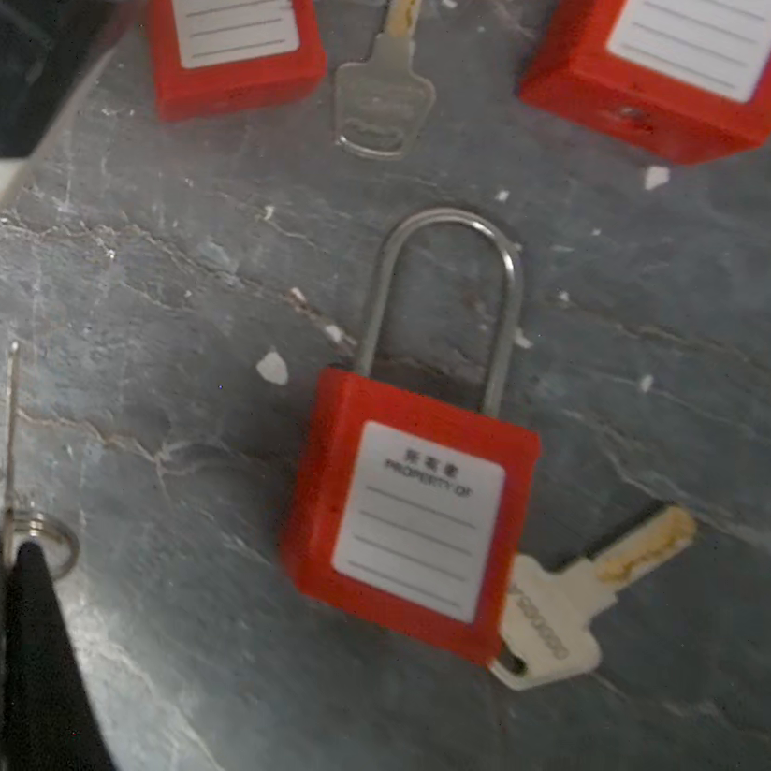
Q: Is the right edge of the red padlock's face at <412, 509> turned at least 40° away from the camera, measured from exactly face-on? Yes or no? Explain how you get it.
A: Normal (right, down, forward): x=0.33, y=0.08, z=-0.94
Result: no
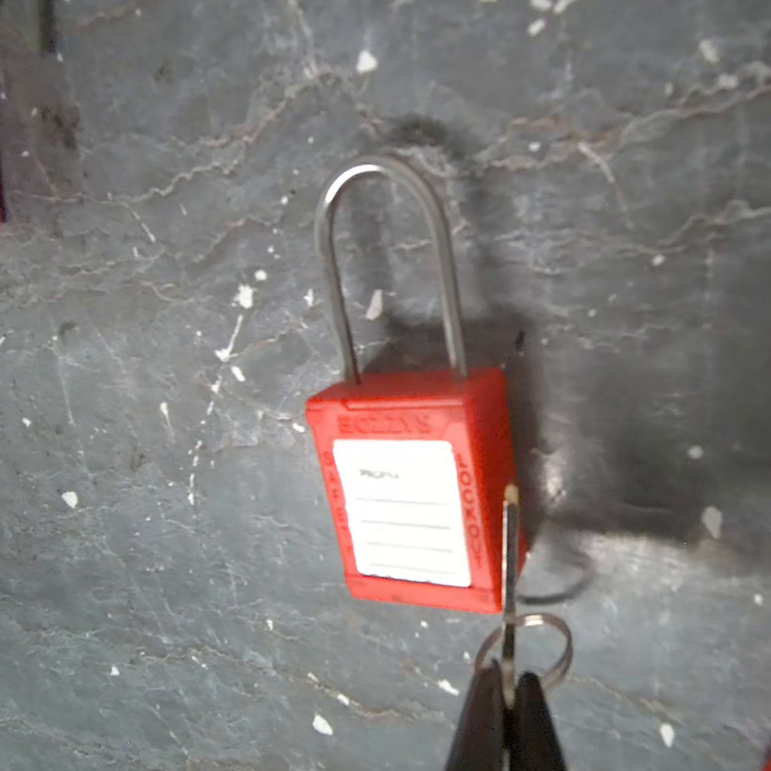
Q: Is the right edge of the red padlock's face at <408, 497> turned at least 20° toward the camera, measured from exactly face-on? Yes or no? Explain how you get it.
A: Normal (right, down, forward): x=-0.50, y=0.30, z=-0.81
Result: yes
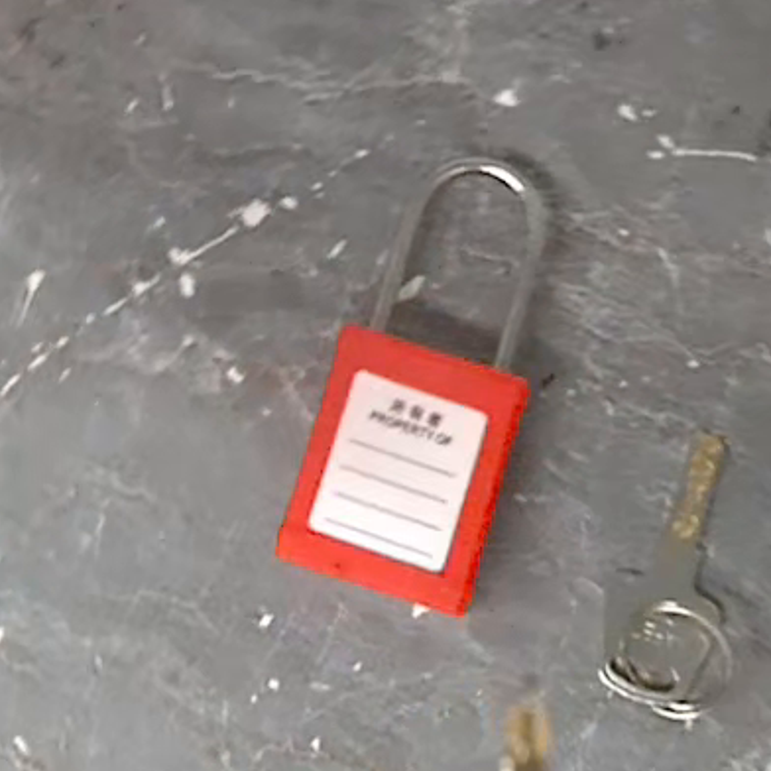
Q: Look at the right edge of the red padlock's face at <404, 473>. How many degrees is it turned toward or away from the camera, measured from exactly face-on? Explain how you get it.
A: Normal (right, down, forward): x=-0.06, y=-0.18, z=-0.98
Result: toward by 3°
